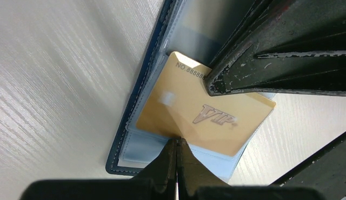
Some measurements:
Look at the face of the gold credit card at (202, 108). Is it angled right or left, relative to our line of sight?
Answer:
right
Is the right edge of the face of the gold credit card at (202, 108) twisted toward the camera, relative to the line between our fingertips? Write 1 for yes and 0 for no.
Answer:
0
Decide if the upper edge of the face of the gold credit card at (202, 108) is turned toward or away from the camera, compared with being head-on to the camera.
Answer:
toward the camera
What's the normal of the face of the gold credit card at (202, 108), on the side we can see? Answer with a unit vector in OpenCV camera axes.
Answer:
(0.22, 0.41, -0.88)
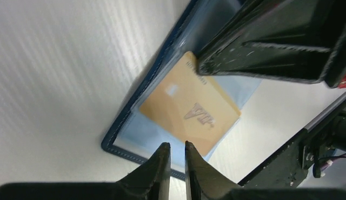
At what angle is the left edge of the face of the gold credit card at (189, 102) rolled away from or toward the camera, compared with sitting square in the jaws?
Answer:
27 deg toward the camera
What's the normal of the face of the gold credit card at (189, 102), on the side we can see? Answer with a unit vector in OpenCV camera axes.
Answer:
(0.43, 0.31, -0.85)
